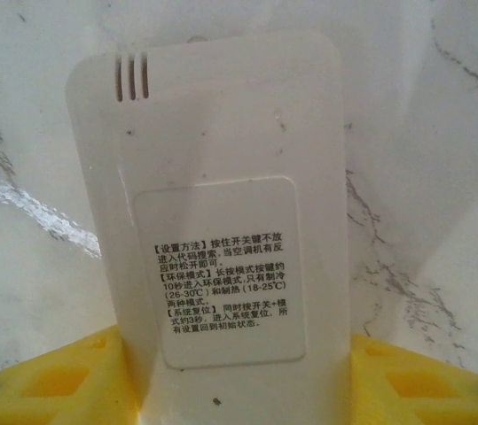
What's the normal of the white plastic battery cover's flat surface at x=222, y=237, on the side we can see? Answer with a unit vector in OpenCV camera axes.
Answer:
x=-0.01, y=0.24, z=-0.97
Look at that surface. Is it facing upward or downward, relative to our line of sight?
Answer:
down
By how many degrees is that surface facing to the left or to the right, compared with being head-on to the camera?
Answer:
left by 3 degrees
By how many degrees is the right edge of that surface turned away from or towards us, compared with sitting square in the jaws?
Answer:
0 degrees
